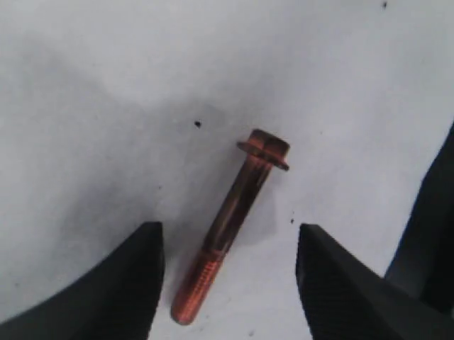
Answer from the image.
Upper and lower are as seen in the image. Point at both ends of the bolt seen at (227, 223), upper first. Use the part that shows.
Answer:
(273, 135) and (176, 323)
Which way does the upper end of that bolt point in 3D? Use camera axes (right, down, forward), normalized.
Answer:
x=0.46, y=-0.89, z=-0.01
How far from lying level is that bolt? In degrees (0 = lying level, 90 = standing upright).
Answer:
1°
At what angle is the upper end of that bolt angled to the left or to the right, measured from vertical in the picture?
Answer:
27° to the right
